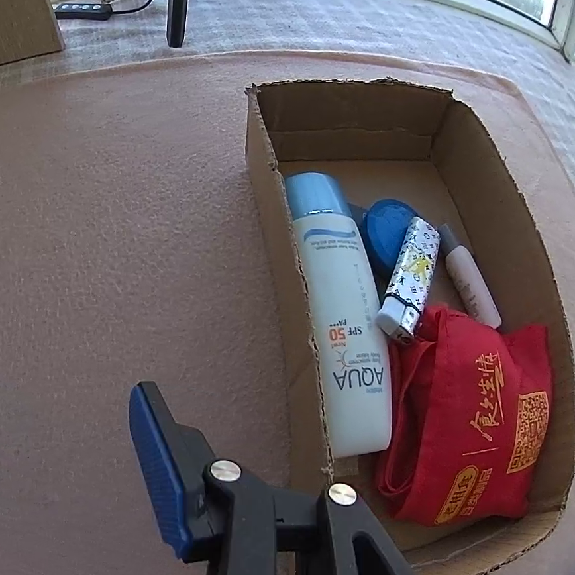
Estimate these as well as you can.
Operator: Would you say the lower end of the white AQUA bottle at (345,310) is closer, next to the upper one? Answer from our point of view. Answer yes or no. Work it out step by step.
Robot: Ends: lower (358,454); upper (309,169)
Axis, upper to lower (right, down, forward): (0.16, 0.91, -0.39)
Result: Yes.
